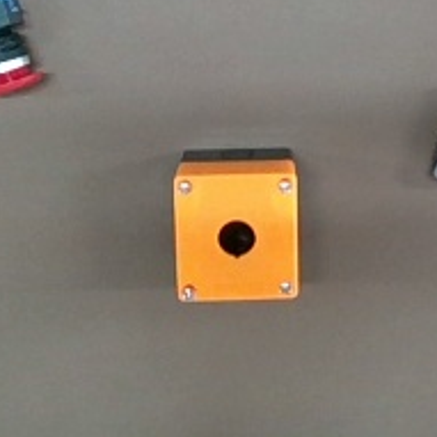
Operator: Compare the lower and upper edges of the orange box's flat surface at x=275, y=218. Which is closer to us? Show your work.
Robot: Normal (right, down, forward): [-0.04, 0.32, -0.95]
Result: Upper.
